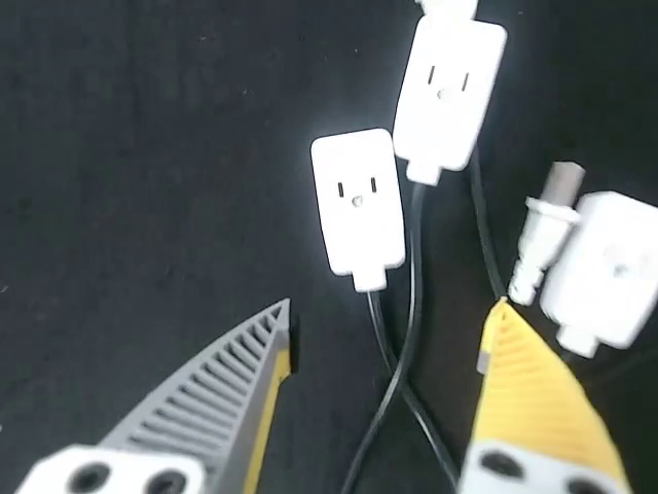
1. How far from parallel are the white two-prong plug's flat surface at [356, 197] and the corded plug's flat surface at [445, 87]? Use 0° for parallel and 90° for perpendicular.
10°
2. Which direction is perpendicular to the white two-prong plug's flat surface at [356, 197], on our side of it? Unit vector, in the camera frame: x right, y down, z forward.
x=-0.03, y=0.06, z=-1.00
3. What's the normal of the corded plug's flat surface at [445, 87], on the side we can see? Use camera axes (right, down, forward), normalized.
x=-0.15, y=0.19, z=-0.97
